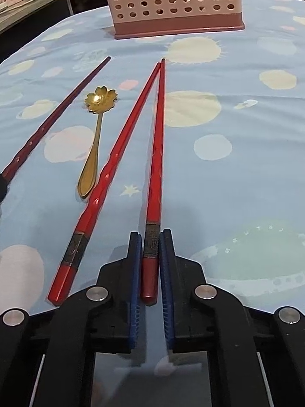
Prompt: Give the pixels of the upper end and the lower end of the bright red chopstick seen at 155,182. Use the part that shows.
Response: 163,59 and 146,305

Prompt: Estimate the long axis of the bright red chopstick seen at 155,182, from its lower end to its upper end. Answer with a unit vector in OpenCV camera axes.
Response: [0.06, -0.80, 0.60]

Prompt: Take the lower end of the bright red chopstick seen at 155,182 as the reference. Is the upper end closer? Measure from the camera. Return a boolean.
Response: false

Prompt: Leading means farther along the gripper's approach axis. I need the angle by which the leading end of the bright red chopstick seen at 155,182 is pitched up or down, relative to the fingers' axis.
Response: 32 deg up

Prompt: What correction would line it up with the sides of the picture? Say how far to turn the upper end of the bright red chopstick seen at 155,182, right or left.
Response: turn it 4 deg left

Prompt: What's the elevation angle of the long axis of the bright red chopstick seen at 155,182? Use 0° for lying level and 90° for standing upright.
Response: 1 deg

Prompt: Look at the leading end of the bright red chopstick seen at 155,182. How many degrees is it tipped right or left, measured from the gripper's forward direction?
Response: 4 deg right

